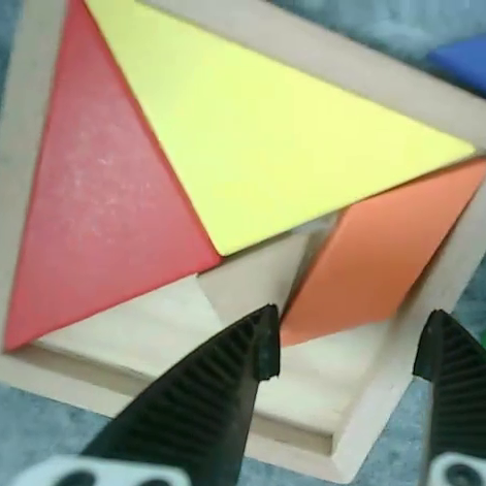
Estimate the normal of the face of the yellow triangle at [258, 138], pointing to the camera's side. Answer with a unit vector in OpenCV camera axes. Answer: [-0.12, 0.35, -0.93]
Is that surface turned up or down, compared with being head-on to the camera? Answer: Down
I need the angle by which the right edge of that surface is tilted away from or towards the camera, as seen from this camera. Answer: 5 degrees towards the camera
